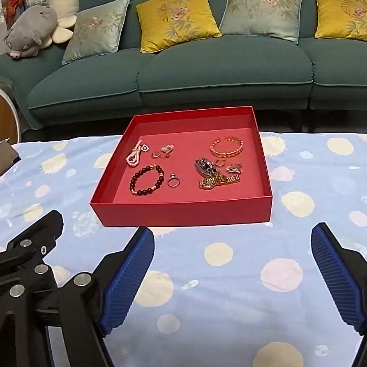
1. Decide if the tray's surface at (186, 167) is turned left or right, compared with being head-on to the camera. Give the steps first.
Normal (right, down, forward): x=-0.17, y=-0.71, z=-0.68
Result: Left
